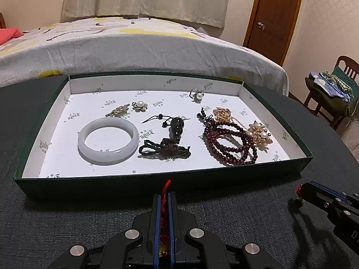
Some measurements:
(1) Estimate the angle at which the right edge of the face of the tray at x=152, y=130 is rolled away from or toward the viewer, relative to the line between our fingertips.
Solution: 6 degrees away from the viewer
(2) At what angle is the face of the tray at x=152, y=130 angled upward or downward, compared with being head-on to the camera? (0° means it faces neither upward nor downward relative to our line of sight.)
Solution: 51 degrees upward
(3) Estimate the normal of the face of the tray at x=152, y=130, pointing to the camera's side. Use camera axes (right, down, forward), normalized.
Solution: [0.18, -0.76, -0.62]
